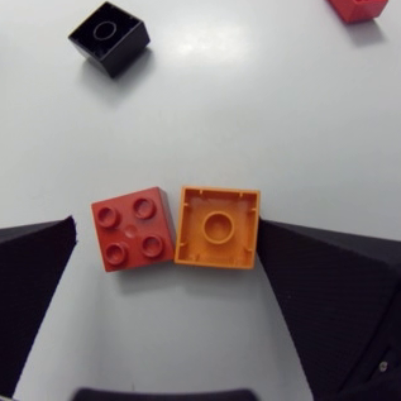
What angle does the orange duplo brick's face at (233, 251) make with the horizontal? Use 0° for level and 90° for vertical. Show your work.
Normal (right, down, forward): x=-0.06, y=-0.18, z=-0.98
Up: x=-0.05, y=-0.08, z=-1.00
Result: 6°.
